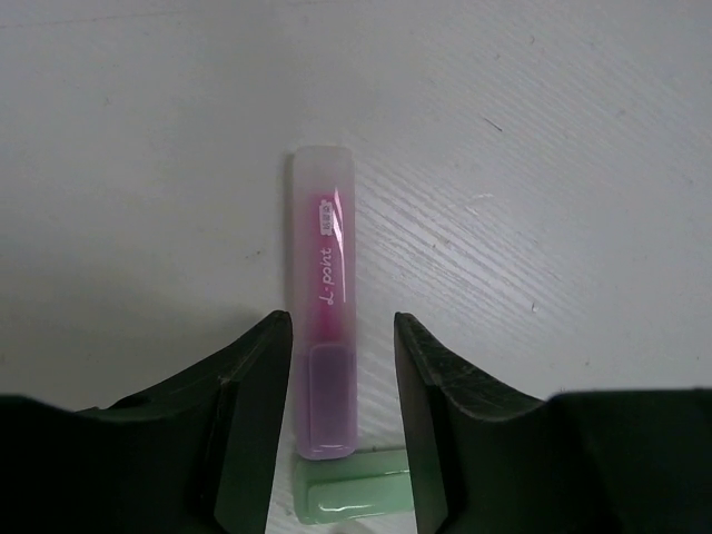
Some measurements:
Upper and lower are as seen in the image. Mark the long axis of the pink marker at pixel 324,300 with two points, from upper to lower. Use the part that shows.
322,147 and 327,459
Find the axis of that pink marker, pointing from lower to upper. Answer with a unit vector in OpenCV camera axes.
(-0.02, -0.99, 0.12)
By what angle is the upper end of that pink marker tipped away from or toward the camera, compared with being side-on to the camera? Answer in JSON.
{"direction": "away", "degrees": 3}
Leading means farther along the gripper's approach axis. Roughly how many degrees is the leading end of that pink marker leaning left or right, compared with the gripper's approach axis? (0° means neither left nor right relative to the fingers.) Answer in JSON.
{"direction": "left", "degrees": 1}
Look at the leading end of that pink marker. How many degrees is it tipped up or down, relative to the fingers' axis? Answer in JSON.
{"direction": "up", "degrees": 33}
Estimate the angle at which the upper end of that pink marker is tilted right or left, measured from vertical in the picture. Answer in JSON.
{"direction": "left", "degrees": 1}
